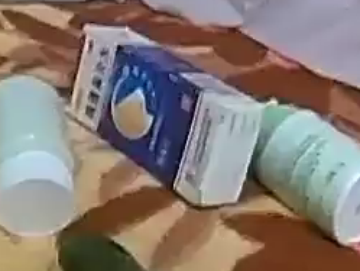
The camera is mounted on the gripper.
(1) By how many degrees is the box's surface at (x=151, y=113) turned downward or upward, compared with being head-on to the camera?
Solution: 2° up
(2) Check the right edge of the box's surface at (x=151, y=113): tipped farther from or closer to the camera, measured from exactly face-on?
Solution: closer
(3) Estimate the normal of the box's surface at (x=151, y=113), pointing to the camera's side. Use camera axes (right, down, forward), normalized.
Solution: x=-0.71, y=-0.01, z=-0.70
